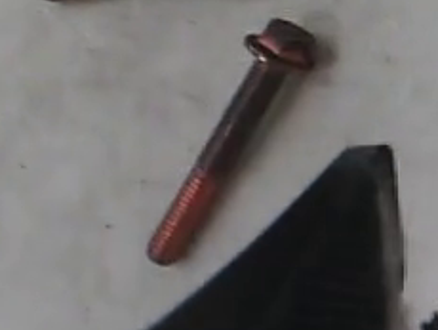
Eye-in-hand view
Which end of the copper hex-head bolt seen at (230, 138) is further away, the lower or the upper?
lower
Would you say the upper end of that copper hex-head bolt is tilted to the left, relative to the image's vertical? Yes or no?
no
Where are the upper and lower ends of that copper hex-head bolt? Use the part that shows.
(295, 25) and (159, 264)
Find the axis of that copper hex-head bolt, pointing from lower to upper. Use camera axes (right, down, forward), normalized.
[0.42, -0.81, -0.41]
